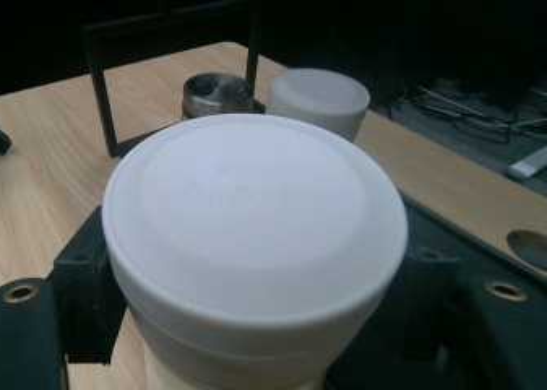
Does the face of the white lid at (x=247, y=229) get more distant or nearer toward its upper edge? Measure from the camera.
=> More distant
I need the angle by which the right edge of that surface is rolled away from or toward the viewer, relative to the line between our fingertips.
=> Toward by 1 deg
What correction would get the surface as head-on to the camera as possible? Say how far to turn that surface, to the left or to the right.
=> Turn it left by 6 deg
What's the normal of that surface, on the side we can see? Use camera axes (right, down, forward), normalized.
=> x=0.14, y=-0.69, z=-0.71
